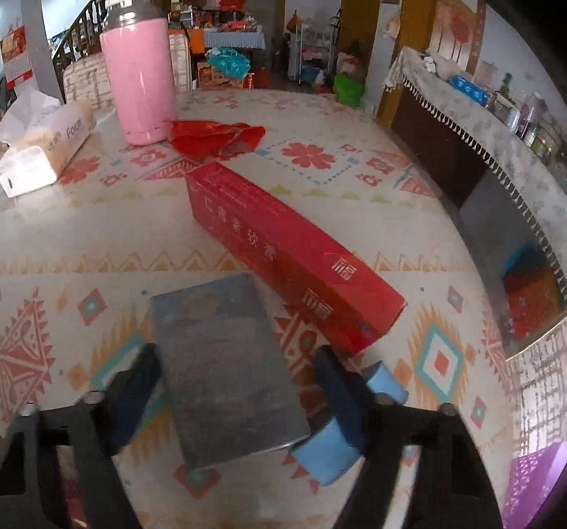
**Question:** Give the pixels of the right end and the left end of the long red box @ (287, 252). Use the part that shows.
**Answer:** (382, 338) and (186, 174)

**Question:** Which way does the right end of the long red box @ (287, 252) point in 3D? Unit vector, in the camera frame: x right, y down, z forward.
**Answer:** (0.72, 0.62, -0.30)

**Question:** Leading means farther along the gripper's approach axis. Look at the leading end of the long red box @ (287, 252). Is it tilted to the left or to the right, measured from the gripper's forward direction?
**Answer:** to the left

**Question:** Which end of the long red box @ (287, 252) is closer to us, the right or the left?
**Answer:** the right end

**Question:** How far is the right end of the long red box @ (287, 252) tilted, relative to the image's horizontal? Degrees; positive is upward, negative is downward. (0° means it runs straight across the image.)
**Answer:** -40

